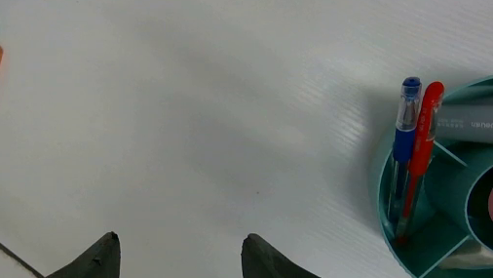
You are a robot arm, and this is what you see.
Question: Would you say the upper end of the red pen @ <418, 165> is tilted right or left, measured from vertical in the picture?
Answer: Right

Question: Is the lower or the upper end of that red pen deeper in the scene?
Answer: Lower

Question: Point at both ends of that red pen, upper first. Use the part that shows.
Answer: <436, 82> and <401, 243>

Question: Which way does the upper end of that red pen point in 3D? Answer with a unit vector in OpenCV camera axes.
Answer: [-0.17, -0.73, -0.66]

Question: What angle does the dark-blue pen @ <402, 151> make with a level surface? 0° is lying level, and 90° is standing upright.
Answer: 44 degrees

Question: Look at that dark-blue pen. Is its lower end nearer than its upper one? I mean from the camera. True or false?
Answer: False

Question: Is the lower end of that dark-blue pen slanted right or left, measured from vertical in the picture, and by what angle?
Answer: 8 degrees left

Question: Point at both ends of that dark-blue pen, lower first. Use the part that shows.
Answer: <392, 222> and <413, 77>

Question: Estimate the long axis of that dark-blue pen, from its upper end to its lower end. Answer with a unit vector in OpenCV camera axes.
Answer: [0.21, 0.68, 0.70]

